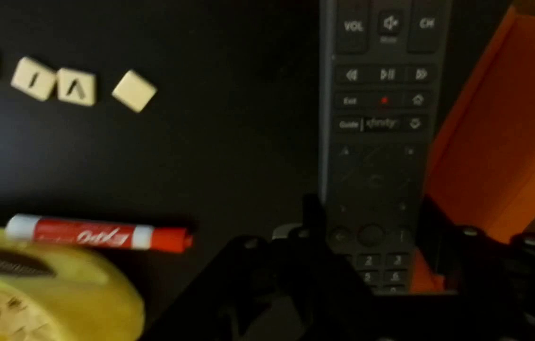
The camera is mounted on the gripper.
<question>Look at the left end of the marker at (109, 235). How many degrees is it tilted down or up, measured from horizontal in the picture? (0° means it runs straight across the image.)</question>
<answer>Up by 5 degrees</answer>
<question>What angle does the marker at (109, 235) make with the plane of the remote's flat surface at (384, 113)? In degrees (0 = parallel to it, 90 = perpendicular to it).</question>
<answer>7 degrees</answer>
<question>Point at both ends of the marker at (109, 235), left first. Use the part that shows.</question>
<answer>(5, 226) and (192, 242)</answer>
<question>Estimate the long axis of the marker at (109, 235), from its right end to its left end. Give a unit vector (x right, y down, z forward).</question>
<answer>[-0.98, -0.14, -0.11]</answer>
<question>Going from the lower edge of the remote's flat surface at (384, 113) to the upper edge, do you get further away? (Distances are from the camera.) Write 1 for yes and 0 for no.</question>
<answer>0</answer>
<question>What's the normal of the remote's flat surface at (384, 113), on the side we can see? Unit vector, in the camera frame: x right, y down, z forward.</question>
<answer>[-0.06, 0.35, -0.93]</answer>
